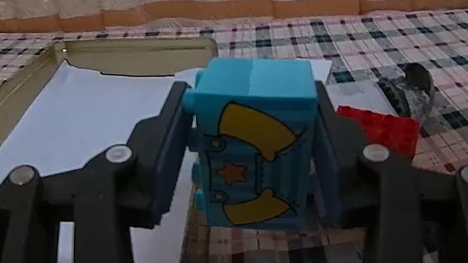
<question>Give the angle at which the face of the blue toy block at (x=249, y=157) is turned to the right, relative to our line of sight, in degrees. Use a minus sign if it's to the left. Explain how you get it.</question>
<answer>Normal (right, down, forward): x=-0.12, y=0.53, z=-0.84
Result: -6</answer>
